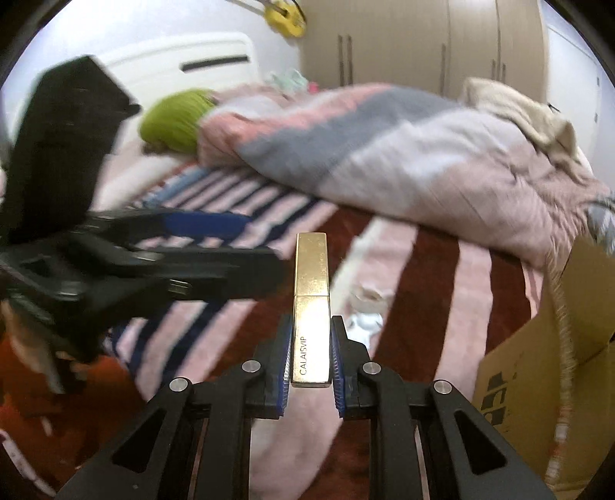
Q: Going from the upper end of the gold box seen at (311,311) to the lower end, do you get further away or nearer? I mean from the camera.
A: nearer
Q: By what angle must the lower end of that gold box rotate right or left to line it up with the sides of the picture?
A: turn it 2 deg left
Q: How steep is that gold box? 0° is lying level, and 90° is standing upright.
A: 7 deg
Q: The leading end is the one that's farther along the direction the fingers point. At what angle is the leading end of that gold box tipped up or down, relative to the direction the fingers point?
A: 40 deg up
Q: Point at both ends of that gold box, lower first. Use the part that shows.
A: (314,388) and (308,233)
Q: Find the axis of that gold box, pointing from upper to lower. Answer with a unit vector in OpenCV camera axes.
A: [0.02, 0.78, -0.62]
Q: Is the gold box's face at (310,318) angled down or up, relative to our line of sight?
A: up
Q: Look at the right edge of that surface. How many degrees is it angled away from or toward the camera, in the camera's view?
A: 1 deg away from the camera
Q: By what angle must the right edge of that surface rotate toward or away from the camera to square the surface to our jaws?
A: turn it 1 deg away from the camera
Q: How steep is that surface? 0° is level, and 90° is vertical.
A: 9 deg
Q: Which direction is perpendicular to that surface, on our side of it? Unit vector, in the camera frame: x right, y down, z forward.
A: [0.00, -0.62, -0.79]
